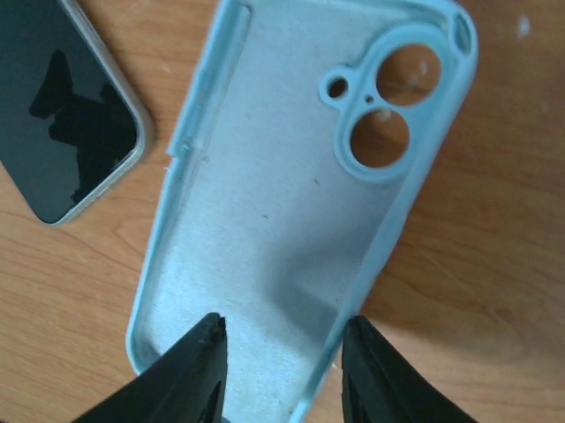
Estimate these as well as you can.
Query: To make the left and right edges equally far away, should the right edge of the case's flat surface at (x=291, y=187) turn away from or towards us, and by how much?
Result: turn it away from us by 16 deg
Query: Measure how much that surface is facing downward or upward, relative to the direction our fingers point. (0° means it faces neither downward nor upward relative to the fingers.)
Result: upward by 19 deg
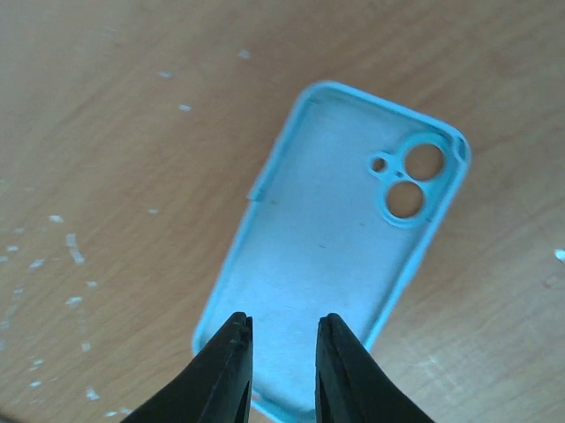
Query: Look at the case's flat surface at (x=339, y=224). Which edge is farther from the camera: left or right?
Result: the left edge
